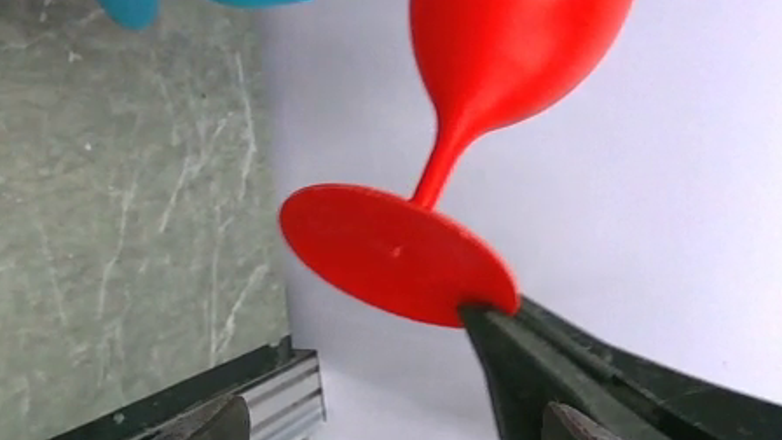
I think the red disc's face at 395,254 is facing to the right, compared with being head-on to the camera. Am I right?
no
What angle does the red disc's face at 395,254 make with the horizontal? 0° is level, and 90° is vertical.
83°
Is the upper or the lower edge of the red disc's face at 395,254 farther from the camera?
lower
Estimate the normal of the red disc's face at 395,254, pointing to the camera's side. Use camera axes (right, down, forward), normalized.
(-0.31, 0.80, -0.52)
